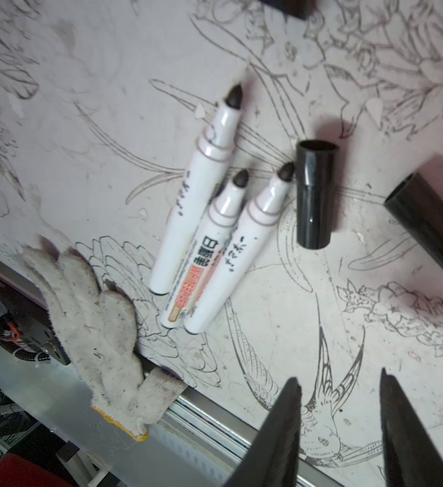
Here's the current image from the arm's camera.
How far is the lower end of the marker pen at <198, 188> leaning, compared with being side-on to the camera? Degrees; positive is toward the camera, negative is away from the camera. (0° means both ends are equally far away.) -48
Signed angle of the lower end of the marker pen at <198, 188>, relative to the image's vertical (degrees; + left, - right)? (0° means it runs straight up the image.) 23
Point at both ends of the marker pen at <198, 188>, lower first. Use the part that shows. <153, 293> and <242, 86>
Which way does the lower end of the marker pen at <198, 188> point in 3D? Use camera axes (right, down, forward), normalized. x=-0.32, y=0.57, z=0.75
